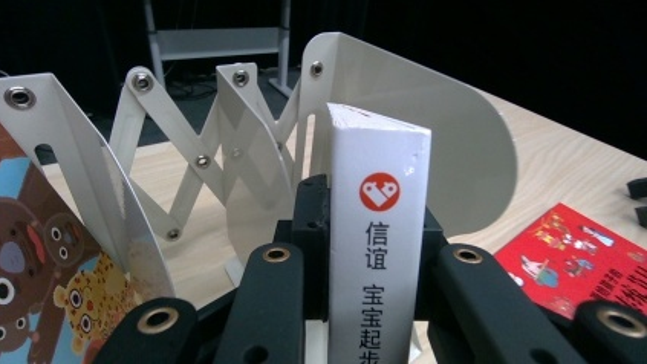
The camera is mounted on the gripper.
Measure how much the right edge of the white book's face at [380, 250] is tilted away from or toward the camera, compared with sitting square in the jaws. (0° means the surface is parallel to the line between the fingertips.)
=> Toward by 1 degree
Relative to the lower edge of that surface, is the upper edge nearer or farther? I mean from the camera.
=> Nearer
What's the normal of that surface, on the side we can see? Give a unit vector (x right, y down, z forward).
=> [-0.01, 0.25, -0.97]
